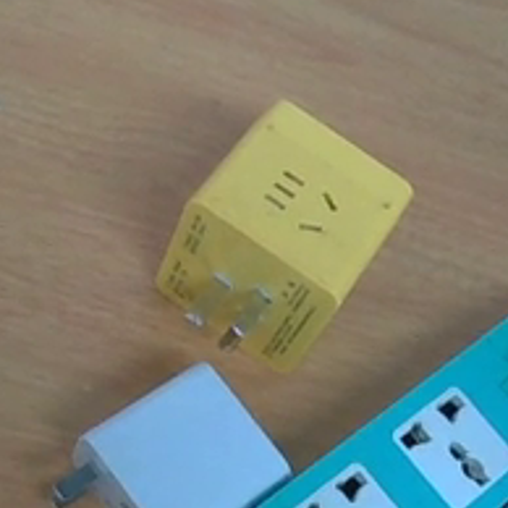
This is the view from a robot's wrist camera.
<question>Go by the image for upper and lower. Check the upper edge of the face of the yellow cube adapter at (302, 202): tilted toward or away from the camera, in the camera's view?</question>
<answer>Away</answer>
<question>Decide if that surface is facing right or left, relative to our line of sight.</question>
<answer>Right</answer>
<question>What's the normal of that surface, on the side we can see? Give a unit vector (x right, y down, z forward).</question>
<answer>[0.28, -0.52, -0.80]</answer>
